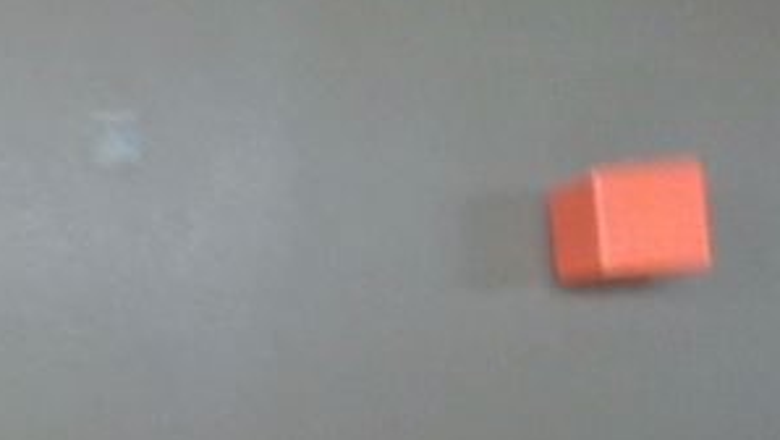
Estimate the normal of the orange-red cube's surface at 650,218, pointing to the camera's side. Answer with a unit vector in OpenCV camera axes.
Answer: (0.25, -0.16, -0.95)
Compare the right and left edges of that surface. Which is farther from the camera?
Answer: The right edge.
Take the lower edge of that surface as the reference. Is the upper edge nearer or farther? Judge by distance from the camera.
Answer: Farther.
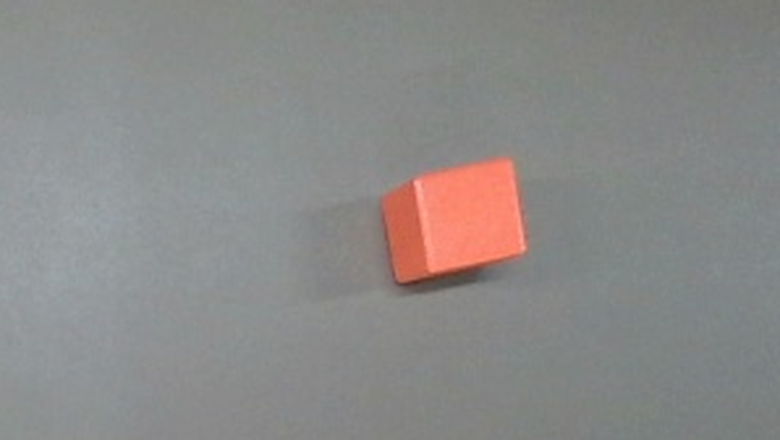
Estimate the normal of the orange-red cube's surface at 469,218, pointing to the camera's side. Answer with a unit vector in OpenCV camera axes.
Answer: (0.30, -0.15, -0.94)
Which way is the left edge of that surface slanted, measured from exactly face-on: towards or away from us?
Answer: Towards us.
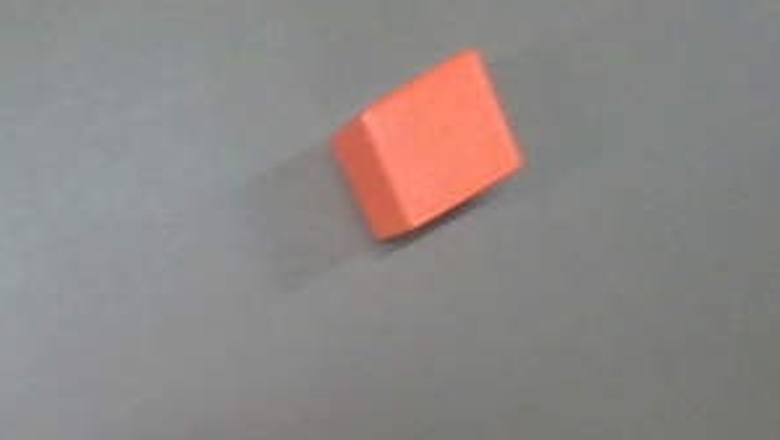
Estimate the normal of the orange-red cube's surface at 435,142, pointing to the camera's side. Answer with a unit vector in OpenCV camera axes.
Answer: (0.28, -0.10, -0.96)
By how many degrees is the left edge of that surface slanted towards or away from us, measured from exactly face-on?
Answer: Towards us by 18°.
